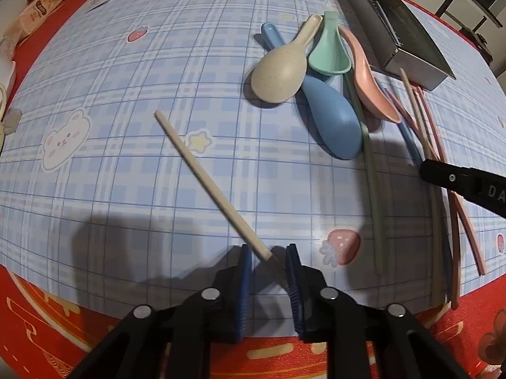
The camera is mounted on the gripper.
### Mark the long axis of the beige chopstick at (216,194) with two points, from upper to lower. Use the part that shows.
(155,110) and (282,275)

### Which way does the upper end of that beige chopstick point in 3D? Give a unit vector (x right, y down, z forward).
x=-0.62, y=-0.76, z=0.18

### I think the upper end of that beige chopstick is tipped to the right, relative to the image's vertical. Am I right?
No

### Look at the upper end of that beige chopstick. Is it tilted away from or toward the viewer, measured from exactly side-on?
Away

